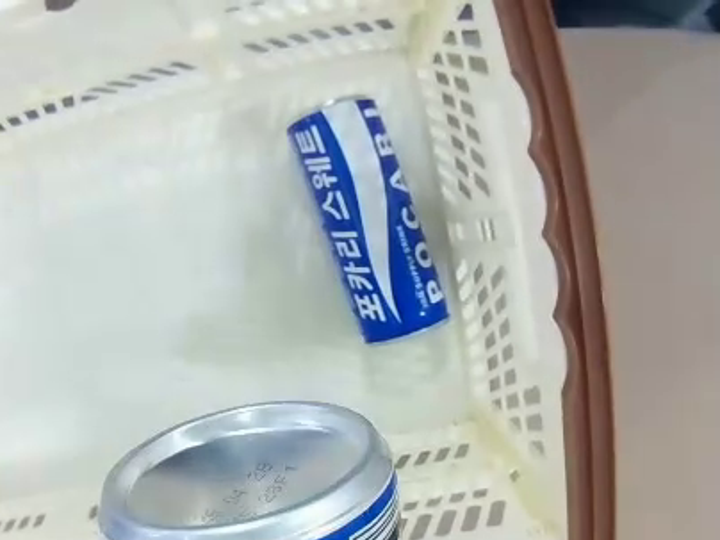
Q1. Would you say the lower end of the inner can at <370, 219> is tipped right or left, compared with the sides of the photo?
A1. right

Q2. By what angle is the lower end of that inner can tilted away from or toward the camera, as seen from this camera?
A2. 0°

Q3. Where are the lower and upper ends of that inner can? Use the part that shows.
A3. <409, 336> and <327, 104>

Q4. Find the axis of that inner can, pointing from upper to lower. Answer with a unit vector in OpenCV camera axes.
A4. x=0.32, y=0.95, z=0.06

